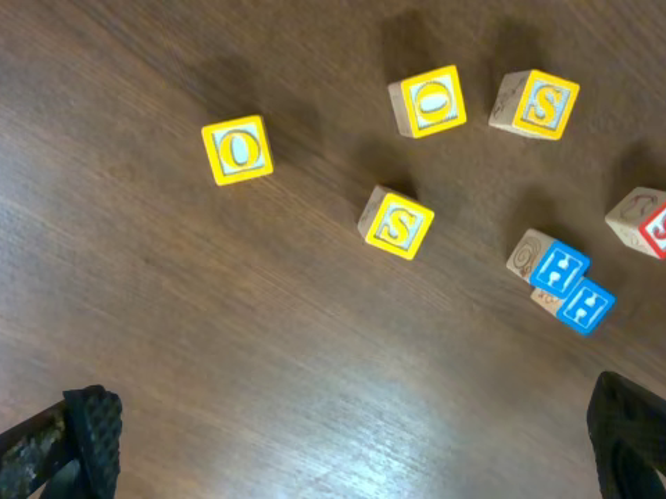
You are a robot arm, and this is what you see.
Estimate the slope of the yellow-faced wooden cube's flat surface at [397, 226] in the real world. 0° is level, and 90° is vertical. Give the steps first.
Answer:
Normal (right, down, forward): [0.10, 0.29, -0.95]
Up: [0.10, 0.29, -0.95]
Result: 0°
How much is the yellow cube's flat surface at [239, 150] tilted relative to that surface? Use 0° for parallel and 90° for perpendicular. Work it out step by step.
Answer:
Normal (right, down, forward): [0.11, 0.30, -0.95]
Other normal: [0.10, 0.29, -0.95]
Result: 0°
